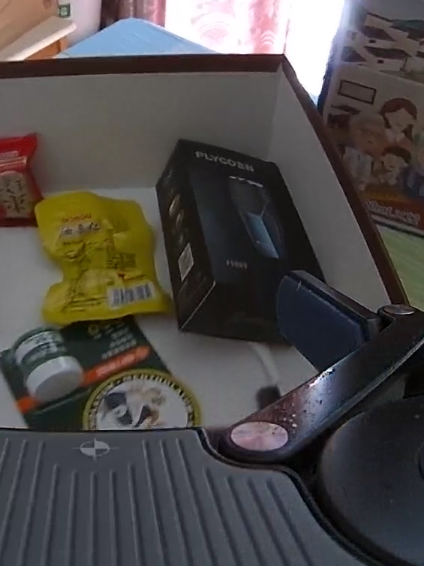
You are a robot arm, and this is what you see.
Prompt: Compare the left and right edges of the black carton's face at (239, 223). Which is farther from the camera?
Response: the right edge

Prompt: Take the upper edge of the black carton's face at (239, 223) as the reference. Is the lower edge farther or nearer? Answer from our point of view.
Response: nearer

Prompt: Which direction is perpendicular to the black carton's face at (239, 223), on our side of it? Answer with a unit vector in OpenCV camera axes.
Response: (0.43, -0.62, -0.66)

